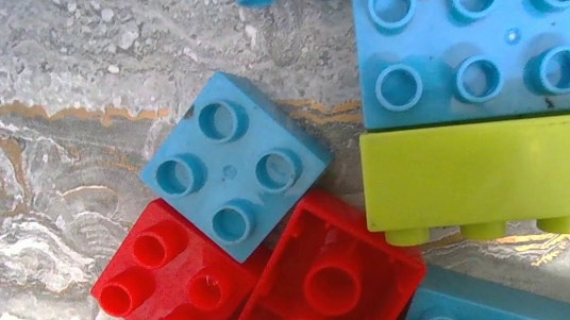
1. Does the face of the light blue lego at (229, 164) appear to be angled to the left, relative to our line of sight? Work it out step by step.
Normal (right, down, forward): [-0.21, 0.10, -0.97]
Result: Yes.
